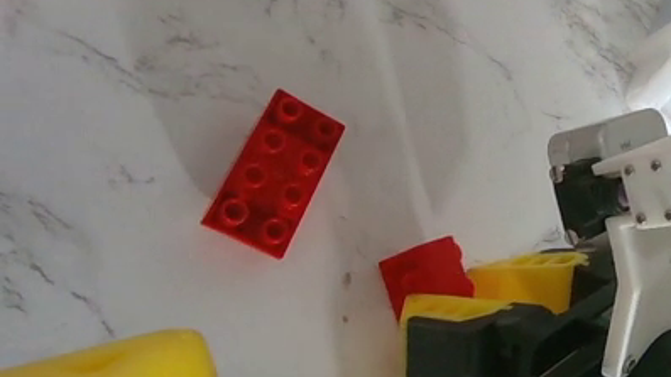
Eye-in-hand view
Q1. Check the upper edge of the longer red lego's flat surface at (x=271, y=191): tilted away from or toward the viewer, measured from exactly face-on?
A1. Away from the viewer

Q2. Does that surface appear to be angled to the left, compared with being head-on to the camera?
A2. No

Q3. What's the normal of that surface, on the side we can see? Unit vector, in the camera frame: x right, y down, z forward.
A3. x=0.31, y=-0.22, z=-0.92

